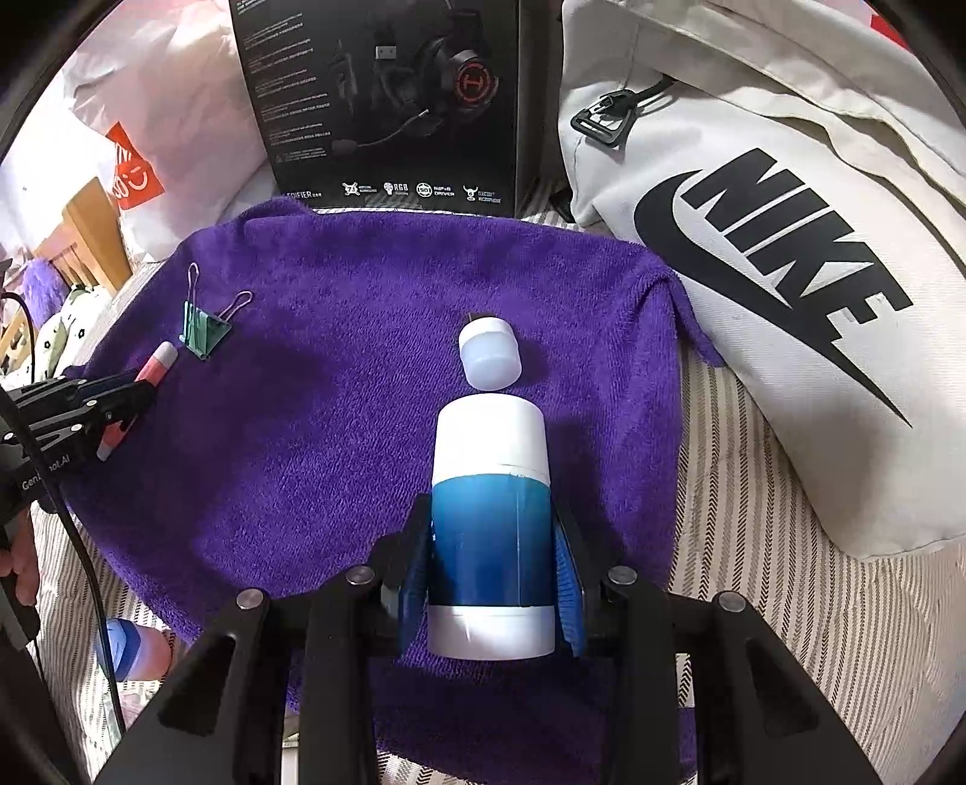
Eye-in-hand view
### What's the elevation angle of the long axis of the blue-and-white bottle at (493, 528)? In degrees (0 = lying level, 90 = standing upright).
0 deg

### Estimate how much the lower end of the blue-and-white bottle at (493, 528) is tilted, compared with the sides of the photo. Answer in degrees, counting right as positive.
2

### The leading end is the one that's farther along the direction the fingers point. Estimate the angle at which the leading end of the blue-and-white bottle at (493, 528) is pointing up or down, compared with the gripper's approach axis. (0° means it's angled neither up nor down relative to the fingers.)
up by 45 deg

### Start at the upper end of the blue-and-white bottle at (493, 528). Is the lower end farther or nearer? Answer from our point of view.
nearer

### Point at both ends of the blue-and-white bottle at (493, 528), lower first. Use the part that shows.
(497, 661) and (489, 393)

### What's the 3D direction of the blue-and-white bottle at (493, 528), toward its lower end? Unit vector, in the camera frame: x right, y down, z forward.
(0.02, 0.84, -0.54)

